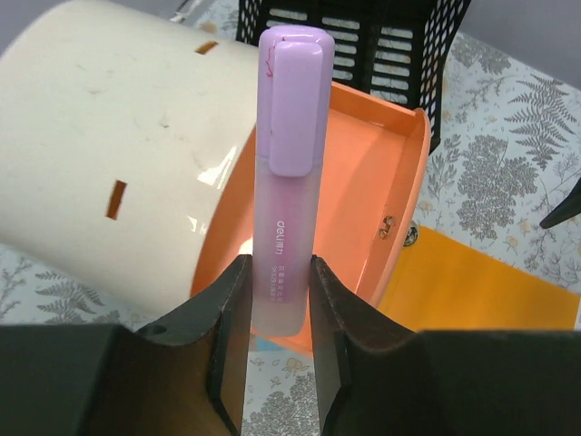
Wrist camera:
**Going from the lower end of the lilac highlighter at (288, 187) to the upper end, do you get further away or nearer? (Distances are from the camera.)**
nearer

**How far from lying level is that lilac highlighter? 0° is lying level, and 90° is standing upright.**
43 deg

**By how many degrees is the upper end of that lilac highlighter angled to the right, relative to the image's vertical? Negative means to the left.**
4

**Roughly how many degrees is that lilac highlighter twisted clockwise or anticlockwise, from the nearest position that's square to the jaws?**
clockwise by 4 deg

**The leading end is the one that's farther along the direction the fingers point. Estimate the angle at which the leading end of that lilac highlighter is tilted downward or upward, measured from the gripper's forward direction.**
up by 65 deg

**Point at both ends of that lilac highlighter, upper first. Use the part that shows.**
(300, 26) and (277, 336)

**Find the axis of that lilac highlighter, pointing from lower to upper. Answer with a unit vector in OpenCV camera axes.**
[0.07, -0.90, -0.42]

